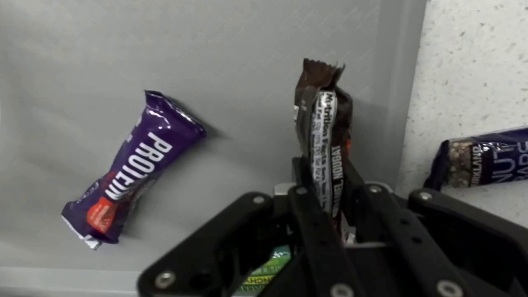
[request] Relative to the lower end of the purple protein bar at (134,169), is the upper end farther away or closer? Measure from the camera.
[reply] closer
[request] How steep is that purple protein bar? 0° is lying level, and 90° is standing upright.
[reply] 4 deg
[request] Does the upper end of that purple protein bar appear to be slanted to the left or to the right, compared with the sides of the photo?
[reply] right
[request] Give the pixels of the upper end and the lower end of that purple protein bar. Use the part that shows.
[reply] (182,109) and (78,240)
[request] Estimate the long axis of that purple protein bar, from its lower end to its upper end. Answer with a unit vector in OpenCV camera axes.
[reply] (0.65, -0.70, -0.29)
